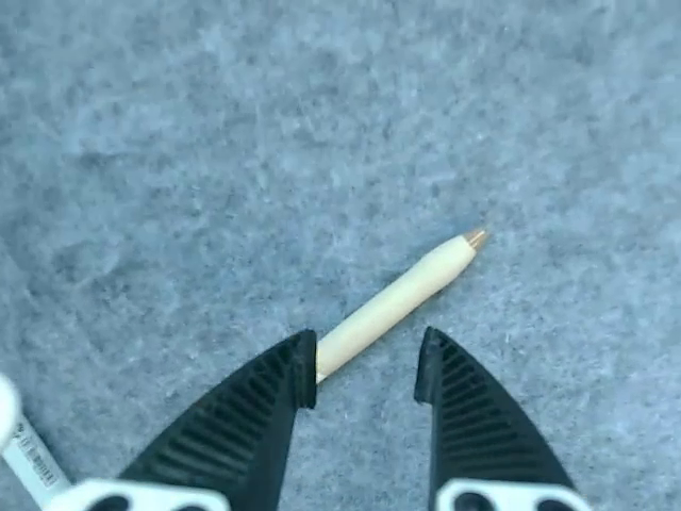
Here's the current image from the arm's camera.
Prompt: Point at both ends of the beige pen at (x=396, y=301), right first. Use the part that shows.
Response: (x=484, y=230) and (x=309, y=371)

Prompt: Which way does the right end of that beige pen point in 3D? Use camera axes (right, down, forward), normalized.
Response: [0.72, -0.63, -0.28]

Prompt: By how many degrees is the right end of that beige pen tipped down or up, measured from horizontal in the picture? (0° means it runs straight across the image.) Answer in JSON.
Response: {"direction": "up", "degrees": 39}

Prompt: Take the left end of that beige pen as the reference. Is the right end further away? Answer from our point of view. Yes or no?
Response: No.

